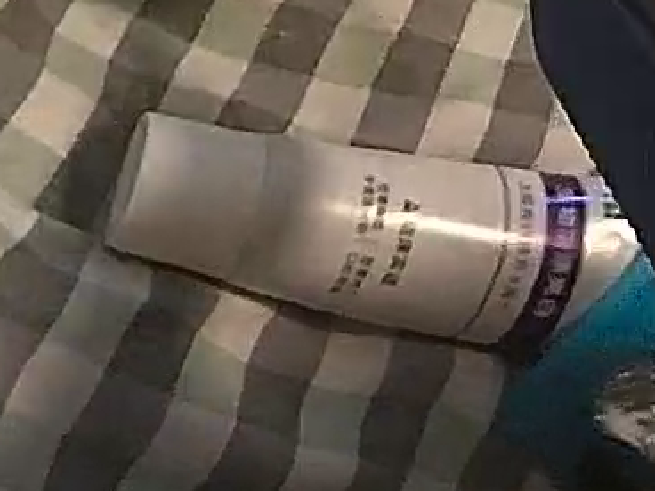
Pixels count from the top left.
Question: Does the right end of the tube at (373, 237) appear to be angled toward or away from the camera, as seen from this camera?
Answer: away

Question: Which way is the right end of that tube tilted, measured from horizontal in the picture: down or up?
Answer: down

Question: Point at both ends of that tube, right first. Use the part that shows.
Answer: (631, 276) and (119, 177)

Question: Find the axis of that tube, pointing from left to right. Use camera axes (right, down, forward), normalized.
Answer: x=0.94, y=0.23, z=0.27

